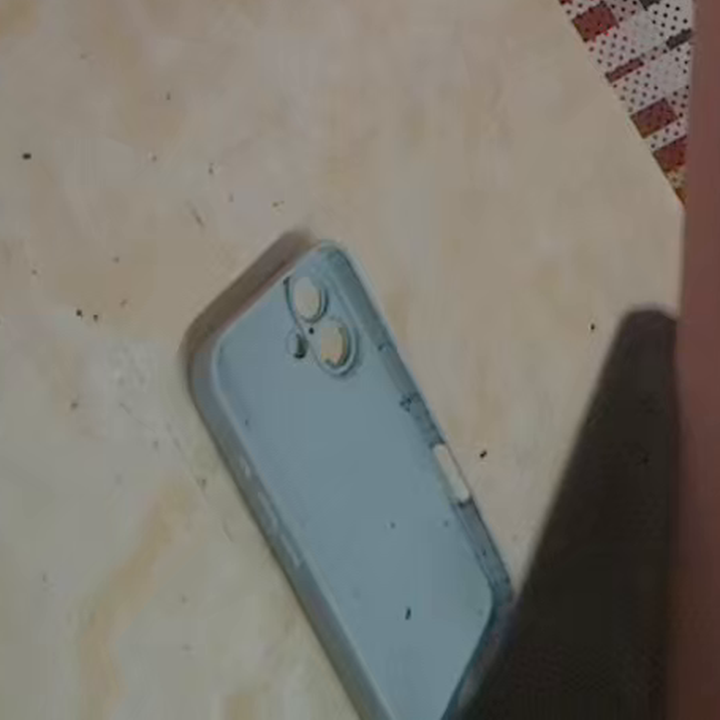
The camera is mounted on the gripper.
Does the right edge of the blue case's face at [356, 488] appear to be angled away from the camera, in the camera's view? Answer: yes
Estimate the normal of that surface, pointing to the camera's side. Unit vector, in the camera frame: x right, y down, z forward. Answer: [0.72, -0.28, -0.64]
